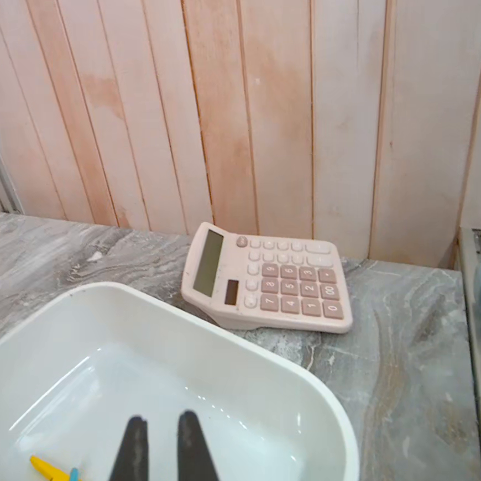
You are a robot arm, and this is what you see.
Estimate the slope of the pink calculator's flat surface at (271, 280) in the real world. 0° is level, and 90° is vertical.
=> 8 degrees
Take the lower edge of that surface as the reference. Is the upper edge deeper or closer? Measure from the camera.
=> Deeper
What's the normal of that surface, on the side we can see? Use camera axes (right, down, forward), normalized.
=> x=0.03, y=-0.81, z=-0.58
